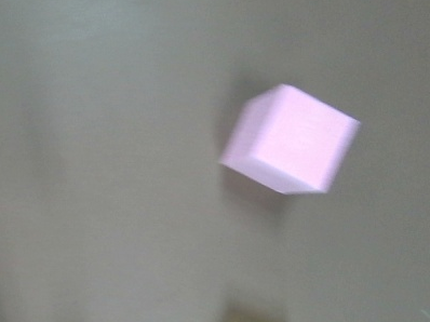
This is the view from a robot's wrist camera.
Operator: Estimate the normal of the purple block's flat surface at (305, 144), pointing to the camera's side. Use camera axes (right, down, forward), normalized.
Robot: [0.35, -0.11, -0.93]
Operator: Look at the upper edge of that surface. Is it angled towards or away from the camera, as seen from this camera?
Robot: Away.
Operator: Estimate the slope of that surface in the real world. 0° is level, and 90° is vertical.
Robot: 1 degree.
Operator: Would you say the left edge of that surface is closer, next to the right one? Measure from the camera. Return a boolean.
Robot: True
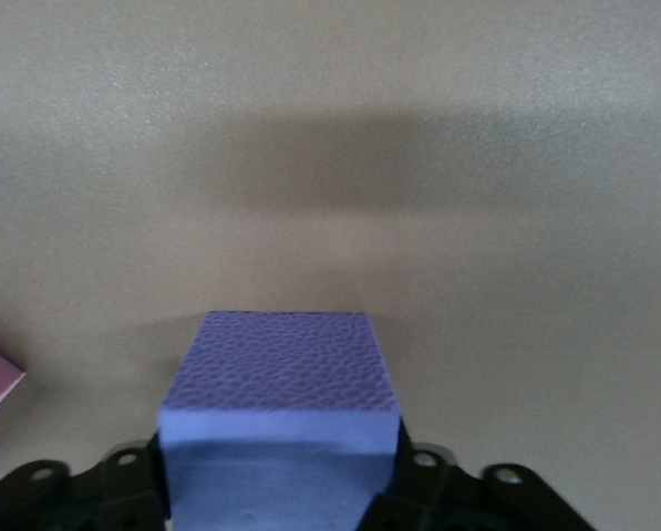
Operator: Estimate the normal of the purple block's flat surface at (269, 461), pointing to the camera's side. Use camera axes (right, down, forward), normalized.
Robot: [0.06, 0.26, -0.96]
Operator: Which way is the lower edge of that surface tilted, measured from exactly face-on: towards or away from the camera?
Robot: Away.
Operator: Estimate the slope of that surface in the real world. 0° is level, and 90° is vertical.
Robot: 3 degrees.
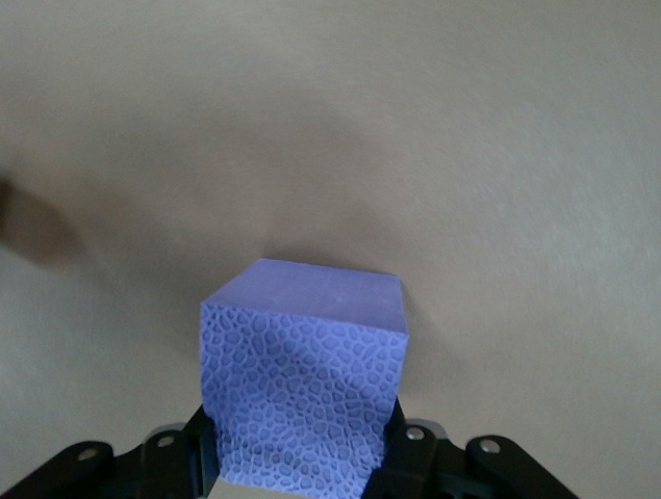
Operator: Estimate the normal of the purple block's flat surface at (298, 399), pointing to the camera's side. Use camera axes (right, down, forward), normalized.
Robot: [-0.12, 0.19, -0.97]
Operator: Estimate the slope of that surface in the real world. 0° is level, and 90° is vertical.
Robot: 1 degree.
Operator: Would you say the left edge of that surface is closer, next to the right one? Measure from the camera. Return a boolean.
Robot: False
